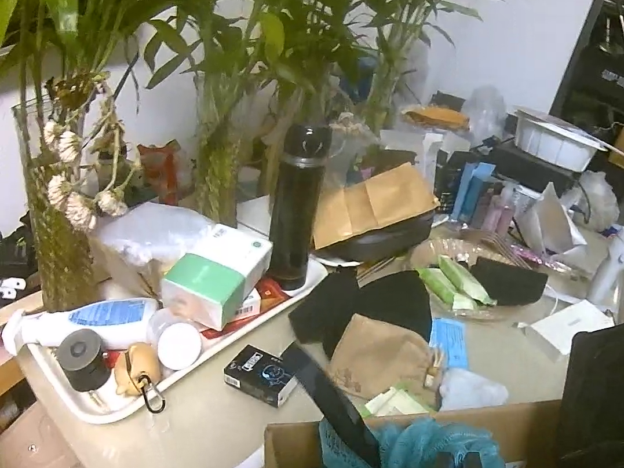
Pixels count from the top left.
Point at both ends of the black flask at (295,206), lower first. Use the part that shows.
(285,290) and (309,123)

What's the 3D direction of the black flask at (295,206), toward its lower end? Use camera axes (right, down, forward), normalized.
(-0.12, 0.90, 0.42)

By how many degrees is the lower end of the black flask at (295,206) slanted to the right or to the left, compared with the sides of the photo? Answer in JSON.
{"direction": "left", "degrees": 8}

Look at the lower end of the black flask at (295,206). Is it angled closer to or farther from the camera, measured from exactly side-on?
Farther

